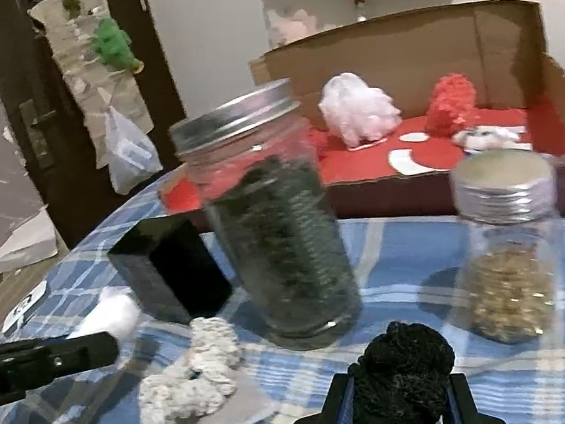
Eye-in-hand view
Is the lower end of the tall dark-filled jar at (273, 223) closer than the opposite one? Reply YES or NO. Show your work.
Ends: lower (326, 345); upper (227, 99)
Axis, upper to lower (right, down, forward): x=0.34, y=0.87, z=0.37
Result: NO
